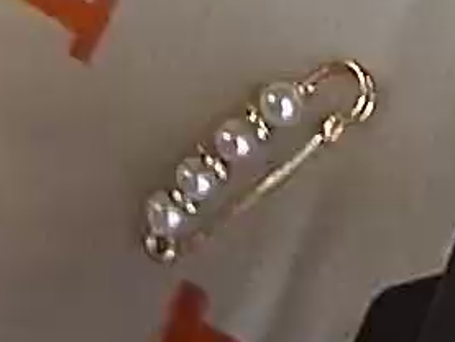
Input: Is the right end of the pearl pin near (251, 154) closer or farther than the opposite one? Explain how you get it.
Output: Ends: right (365, 66); left (139, 243)
Axis, left to right (right, down, forward): [0.77, -0.59, -0.23]
Result: closer
